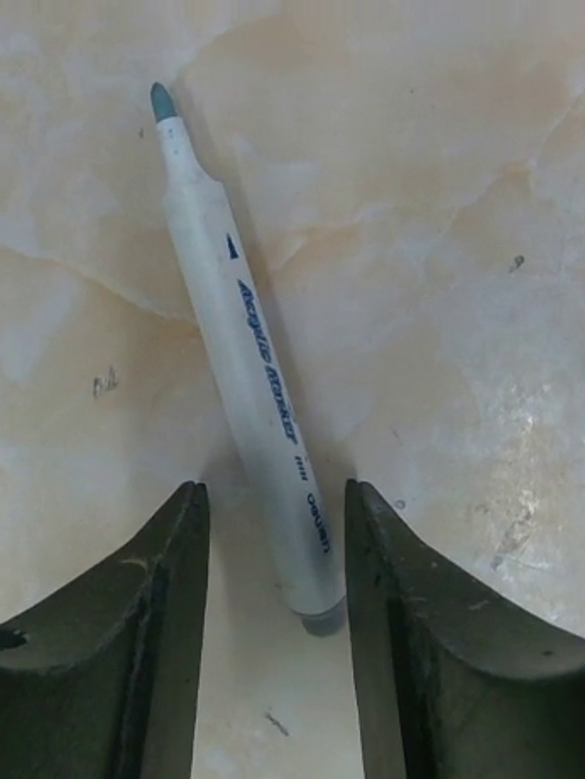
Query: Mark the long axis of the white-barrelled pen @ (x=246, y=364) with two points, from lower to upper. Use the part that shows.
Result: (x=333, y=632) and (x=155, y=84)
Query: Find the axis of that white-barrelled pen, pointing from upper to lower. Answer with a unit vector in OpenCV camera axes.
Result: x=0.30, y=0.95, z=0.10
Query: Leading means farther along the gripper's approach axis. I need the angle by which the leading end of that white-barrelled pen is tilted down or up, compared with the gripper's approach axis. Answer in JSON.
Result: {"direction": "up", "degrees": 47}
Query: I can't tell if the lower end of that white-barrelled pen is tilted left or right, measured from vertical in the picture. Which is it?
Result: right
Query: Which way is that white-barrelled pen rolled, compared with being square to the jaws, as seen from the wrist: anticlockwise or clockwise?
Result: anticlockwise
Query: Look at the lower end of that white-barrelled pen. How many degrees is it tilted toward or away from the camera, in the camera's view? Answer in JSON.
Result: {"direction": "away", "degrees": 3}
